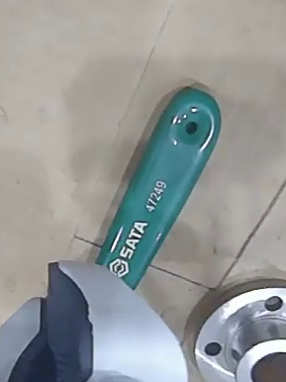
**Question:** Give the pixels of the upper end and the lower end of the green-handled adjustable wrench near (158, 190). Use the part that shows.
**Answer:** (205, 91) and (115, 279)

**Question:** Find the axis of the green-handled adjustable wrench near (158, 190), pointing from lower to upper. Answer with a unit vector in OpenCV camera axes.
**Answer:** x=0.40, y=-0.89, z=-0.22

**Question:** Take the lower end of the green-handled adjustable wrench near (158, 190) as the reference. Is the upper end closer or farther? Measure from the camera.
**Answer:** closer

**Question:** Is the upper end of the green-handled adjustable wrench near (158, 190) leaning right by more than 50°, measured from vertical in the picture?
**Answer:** no

